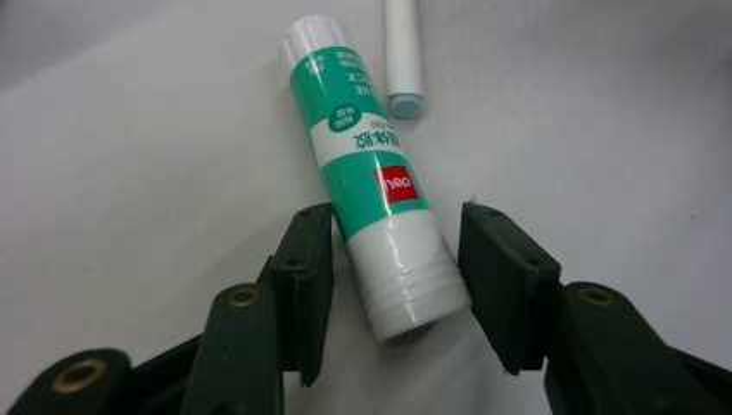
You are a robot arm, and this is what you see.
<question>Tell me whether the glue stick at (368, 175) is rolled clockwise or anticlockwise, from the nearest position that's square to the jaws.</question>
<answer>Anticlockwise</answer>
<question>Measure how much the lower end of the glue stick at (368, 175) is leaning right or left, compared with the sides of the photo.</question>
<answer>20° right</answer>
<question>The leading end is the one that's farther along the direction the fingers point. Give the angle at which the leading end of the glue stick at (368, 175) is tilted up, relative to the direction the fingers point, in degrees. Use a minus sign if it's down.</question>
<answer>54</answer>
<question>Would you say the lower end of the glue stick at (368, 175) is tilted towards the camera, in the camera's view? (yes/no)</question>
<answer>Yes</answer>
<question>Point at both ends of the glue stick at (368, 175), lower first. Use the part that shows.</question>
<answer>(421, 326) and (310, 16)</answer>
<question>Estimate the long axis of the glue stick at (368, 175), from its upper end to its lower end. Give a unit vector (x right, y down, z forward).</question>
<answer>[0.31, 0.91, -0.28]</answer>
